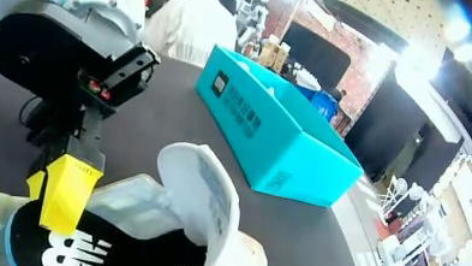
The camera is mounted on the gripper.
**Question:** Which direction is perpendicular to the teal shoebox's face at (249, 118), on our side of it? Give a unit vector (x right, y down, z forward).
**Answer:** (-0.75, -0.24, -0.62)

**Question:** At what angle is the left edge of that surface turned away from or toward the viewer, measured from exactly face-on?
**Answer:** away by 48°

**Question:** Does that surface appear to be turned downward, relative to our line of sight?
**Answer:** no

